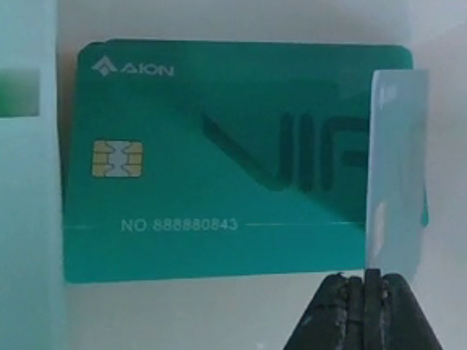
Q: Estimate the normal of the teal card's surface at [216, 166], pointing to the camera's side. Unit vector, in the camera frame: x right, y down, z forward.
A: (0.25, -0.03, -0.97)
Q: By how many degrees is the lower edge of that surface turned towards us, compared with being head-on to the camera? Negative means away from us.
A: 3
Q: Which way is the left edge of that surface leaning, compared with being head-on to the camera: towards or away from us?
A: Towards us.
